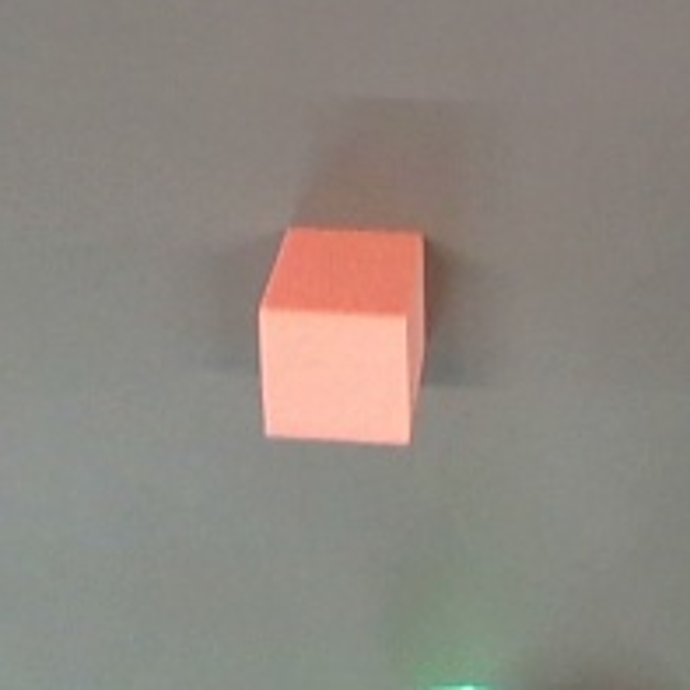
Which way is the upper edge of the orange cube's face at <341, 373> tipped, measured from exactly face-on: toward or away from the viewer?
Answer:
toward the viewer
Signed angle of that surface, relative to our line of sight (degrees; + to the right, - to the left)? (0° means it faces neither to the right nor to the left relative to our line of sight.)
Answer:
-10
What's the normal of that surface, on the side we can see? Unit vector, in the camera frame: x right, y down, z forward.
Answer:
x=-0.14, y=0.58, z=-0.81
